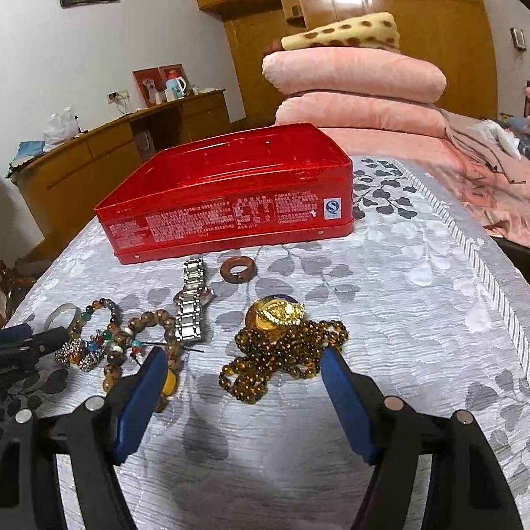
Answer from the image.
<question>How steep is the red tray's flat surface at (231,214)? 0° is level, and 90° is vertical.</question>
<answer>89°.</answer>
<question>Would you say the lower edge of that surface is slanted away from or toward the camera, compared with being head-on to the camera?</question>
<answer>Away.</answer>
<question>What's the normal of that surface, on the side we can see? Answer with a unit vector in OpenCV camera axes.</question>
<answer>(-0.01, 0.62, -0.79)</answer>
